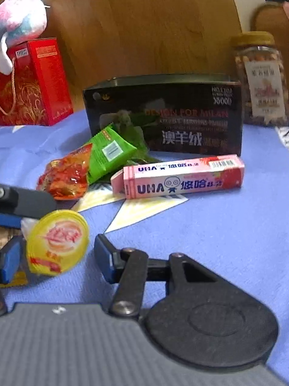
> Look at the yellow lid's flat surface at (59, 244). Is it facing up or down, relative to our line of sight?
down
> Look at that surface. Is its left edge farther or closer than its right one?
closer
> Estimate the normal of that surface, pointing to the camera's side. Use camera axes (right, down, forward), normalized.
[0.73, 0.34, -0.60]
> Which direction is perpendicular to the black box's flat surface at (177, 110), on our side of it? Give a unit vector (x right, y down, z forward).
[-0.28, 0.53, -0.80]
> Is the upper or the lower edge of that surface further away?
the lower edge
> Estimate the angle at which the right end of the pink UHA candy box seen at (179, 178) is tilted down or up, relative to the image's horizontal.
7 degrees up
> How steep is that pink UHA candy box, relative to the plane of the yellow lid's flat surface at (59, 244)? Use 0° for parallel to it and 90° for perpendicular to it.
43 degrees
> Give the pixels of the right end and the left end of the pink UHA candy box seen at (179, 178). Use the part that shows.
(245, 169) and (111, 186)
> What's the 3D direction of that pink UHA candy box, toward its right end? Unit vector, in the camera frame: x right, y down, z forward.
[0.99, -0.11, 0.02]
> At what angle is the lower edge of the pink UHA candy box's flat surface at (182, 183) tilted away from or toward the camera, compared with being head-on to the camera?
29 degrees away from the camera
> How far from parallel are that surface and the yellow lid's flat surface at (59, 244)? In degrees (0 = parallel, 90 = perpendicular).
43 degrees
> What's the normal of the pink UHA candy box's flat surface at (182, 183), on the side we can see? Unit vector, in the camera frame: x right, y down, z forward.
[0.06, 0.50, -0.86]
